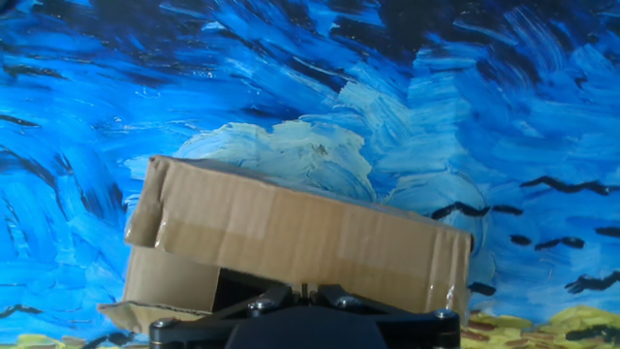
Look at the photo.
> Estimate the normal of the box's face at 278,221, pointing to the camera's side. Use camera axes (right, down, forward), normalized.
[0.12, -0.45, -0.88]
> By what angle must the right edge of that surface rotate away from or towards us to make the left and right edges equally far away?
Turn it 3° towards us
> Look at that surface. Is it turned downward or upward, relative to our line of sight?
Upward
